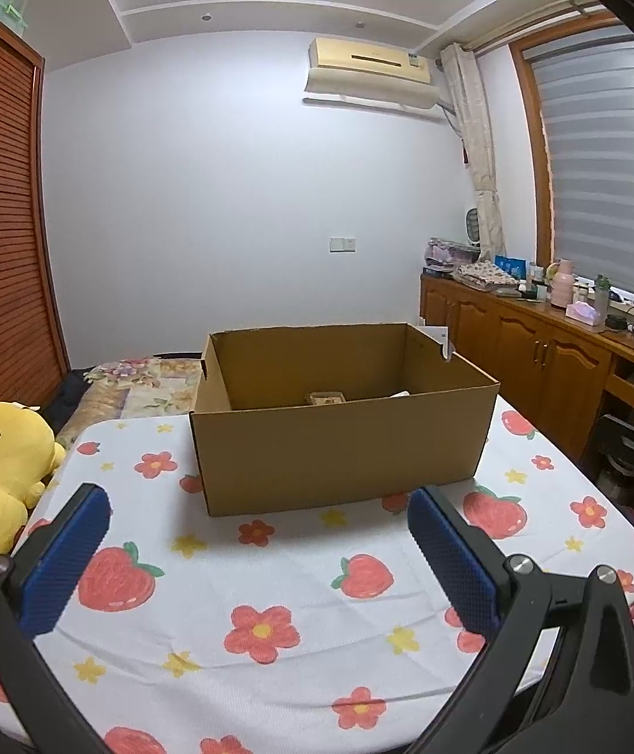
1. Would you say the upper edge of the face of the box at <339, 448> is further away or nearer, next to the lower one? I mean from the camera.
nearer
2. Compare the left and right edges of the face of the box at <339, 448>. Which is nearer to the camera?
left
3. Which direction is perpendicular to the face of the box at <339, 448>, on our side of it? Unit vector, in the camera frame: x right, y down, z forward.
x=0.22, y=0.43, z=-0.87
